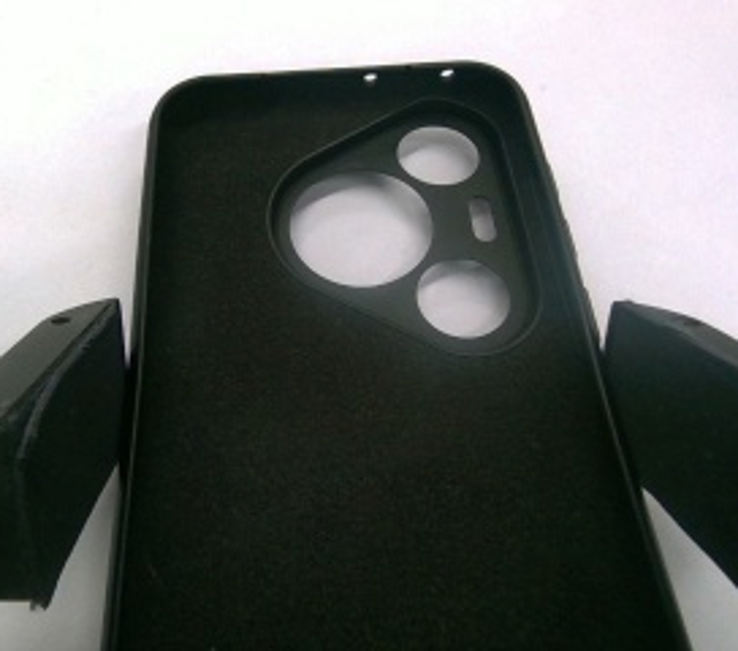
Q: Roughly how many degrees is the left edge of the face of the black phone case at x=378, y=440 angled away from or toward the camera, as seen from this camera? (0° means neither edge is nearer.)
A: toward by 5°
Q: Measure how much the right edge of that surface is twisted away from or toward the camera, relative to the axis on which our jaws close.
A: toward by 2°
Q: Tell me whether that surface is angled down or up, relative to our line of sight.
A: up
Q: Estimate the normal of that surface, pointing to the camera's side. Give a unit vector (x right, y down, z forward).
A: (0.06, -0.49, -0.87)
